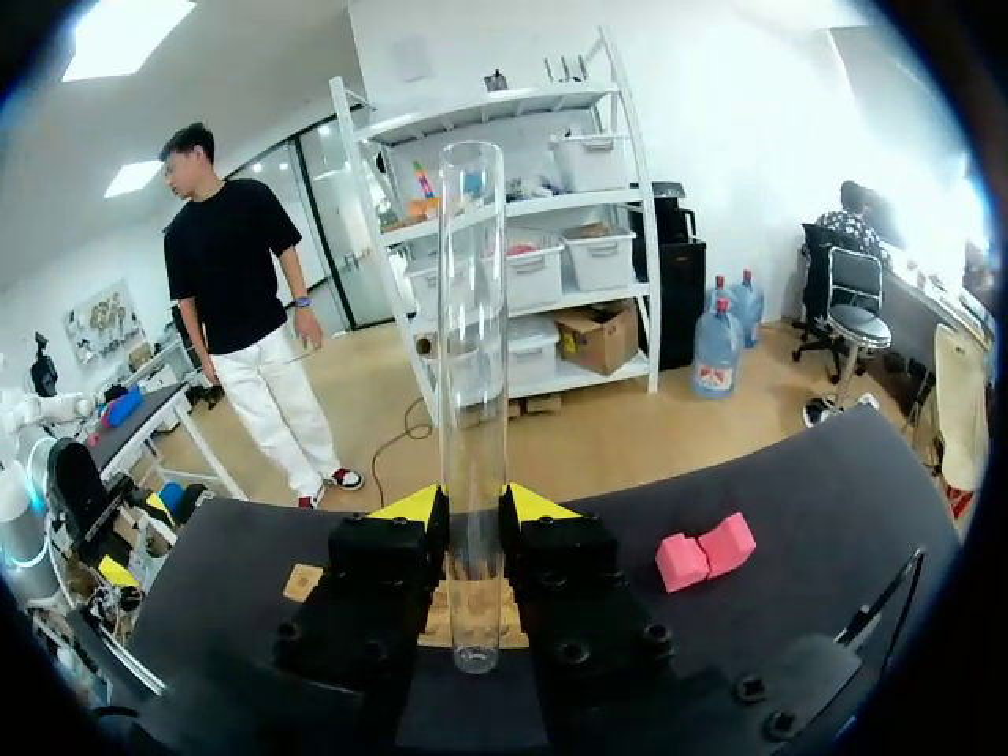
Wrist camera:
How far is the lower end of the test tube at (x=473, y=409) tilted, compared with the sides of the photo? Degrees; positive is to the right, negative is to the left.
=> 0
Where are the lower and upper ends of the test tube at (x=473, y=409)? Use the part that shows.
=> (x=477, y=673) and (x=473, y=142)
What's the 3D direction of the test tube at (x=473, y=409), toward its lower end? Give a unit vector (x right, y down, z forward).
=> x=0.00, y=1.00, z=0.06
